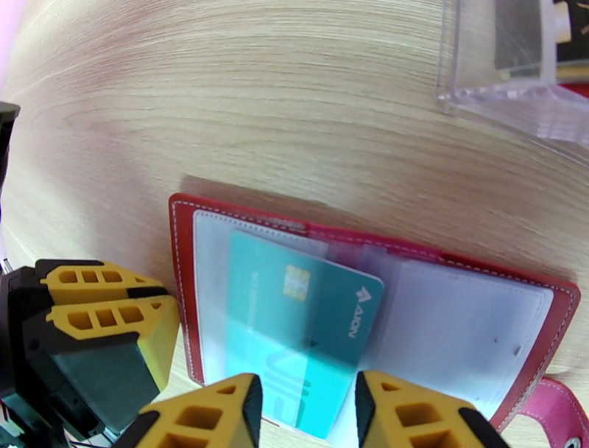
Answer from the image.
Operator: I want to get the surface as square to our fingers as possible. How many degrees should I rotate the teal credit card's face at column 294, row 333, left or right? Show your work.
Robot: Normal (right, down, forward): x=-0.42, y=0.21, z=-0.88
Fingers: x=0.03, y=-0.44, z=0.90
Result: turn it 24 deg right
